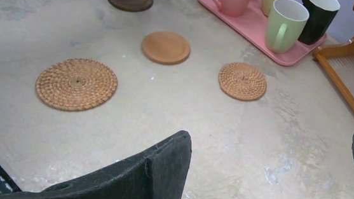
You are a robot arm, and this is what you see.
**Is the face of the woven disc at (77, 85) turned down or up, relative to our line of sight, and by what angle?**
41° up

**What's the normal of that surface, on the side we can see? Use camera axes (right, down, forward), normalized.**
[0.05, -0.62, -0.78]

